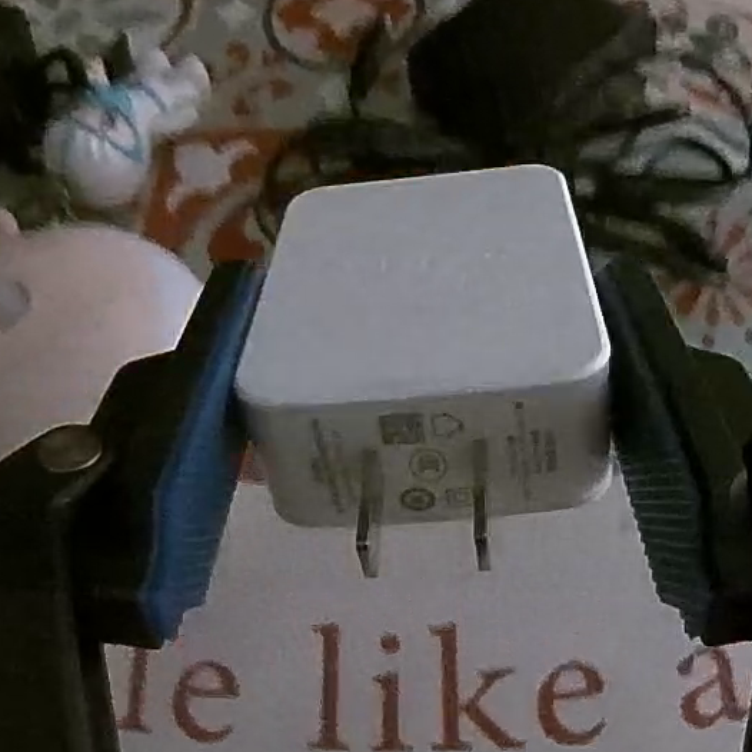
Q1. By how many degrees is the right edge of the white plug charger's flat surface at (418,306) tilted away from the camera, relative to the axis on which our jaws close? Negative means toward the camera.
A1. -6

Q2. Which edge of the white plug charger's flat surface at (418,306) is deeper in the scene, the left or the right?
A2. left

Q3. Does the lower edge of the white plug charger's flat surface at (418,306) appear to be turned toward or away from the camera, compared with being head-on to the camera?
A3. toward

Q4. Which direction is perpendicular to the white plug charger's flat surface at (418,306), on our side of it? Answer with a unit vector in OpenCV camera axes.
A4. [-0.13, -0.64, -0.76]

